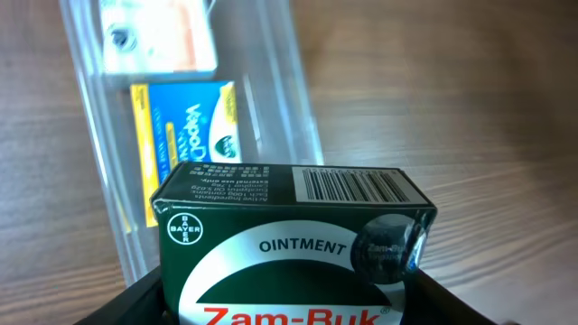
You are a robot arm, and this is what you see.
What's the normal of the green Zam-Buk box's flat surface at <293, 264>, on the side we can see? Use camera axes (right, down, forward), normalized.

[0.06, 0.30, -0.95]

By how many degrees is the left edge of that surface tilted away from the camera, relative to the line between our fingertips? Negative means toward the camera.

-3

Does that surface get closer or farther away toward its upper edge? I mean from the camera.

Closer

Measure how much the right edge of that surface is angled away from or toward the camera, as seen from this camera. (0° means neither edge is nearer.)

5 degrees away

